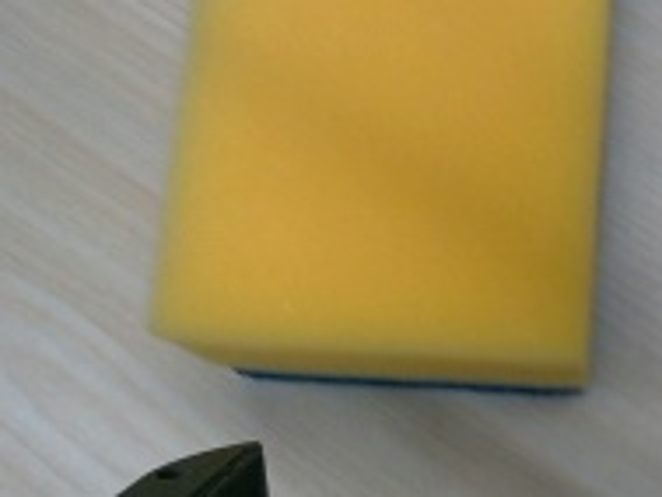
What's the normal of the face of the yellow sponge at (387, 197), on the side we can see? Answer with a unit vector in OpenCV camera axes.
(-0.30, -0.35, -0.89)
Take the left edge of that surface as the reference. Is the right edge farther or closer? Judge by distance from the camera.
Closer.
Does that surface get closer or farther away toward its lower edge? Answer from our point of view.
Closer.
